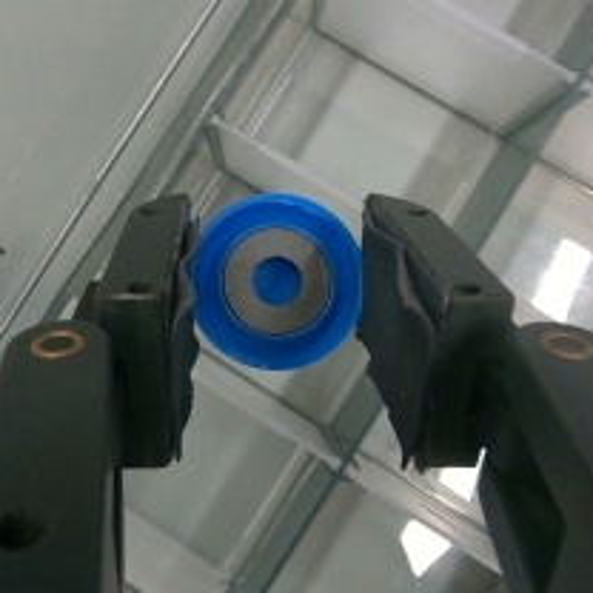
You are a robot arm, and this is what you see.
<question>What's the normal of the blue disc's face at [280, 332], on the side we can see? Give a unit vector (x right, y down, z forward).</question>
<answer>[0.07, 0.09, -0.99]</answer>
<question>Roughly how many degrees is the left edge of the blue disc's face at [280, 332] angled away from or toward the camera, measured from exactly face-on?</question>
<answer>3 degrees toward</answer>
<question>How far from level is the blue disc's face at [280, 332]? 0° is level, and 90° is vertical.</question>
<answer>7 degrees</answer>
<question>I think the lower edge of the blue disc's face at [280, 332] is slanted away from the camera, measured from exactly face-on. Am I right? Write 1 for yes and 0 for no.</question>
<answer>1</answer>
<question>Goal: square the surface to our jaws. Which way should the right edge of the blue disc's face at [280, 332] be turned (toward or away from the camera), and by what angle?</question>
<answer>turn it 1 degree away from the camera</answer>
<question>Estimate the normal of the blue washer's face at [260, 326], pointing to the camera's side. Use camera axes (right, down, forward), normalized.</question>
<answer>[0.07, 0.09, -0.99]</answer>
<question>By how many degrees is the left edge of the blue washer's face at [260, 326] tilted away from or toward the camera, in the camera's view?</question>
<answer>1 degree toward</answer>
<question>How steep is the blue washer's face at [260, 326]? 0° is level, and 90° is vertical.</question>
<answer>7 degrees</answer>
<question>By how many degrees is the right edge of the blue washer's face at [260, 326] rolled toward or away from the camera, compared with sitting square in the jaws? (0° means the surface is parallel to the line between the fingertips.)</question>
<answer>1 degree toward</answer>
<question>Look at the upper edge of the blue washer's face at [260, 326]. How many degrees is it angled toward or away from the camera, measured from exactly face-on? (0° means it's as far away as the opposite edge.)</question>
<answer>8 degrees toward</answer>
